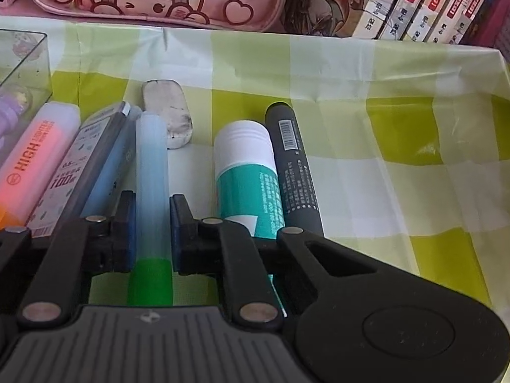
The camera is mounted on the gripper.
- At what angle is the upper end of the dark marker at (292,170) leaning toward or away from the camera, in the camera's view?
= 40° away
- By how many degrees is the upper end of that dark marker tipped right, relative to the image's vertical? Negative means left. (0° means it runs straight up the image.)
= -11
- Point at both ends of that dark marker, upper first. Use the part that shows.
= (277,102) and (305,239)
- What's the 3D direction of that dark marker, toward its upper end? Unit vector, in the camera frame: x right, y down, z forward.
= (-0.09, -0.80, 0.60)
